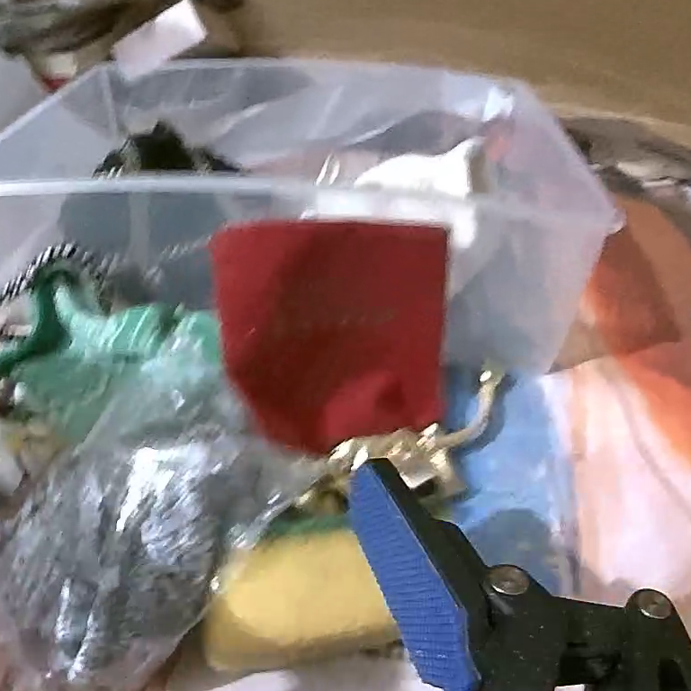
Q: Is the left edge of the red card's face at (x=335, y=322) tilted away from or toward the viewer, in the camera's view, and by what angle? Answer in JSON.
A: {"direction": "toward", "degrees": 27}
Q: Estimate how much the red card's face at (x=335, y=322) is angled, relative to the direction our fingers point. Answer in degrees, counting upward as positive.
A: 6
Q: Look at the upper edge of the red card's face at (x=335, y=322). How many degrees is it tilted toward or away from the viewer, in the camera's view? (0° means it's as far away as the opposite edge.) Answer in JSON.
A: {"direction": "toward", "degrees": 10}
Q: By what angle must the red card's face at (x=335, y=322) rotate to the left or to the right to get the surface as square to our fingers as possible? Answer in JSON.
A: {"turn": "left", "degrees": 10}
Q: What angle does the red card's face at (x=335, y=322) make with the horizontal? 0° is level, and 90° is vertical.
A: 63 degrees
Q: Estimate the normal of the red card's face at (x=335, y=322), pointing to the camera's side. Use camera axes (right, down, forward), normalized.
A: [0.46, 0.19, -0.87]
